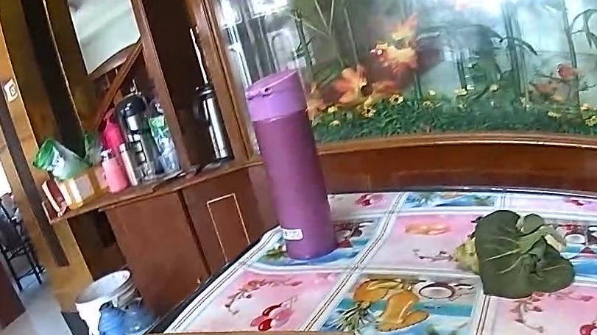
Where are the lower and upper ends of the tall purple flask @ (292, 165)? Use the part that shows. (315, 258) and (269, 74)
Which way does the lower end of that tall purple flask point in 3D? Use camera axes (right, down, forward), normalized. [0.23, 0.96, 0.17]
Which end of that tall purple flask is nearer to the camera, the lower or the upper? The upper end.
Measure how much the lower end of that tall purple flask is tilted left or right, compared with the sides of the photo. 14° right.
